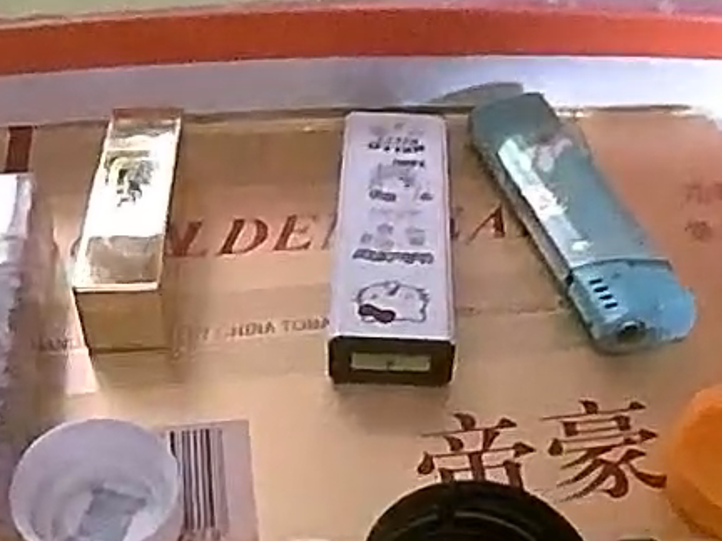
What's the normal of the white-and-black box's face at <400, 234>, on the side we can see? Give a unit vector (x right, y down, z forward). [0.05, -0.73, -0.69]
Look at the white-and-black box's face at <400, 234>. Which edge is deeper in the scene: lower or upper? The upper edge.
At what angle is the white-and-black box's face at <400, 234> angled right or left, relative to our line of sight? 6 degrees right.
